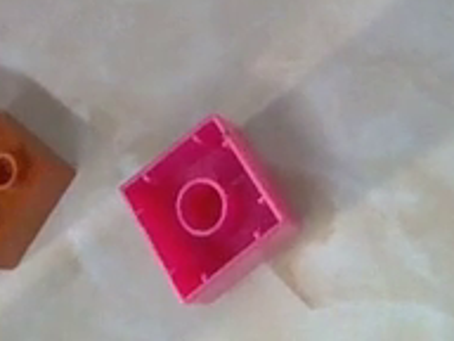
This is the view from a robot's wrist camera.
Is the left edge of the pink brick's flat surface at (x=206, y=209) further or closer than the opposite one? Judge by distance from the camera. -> further
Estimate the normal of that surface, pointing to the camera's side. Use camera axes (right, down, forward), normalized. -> [-0.19, -0.13, -0.97]
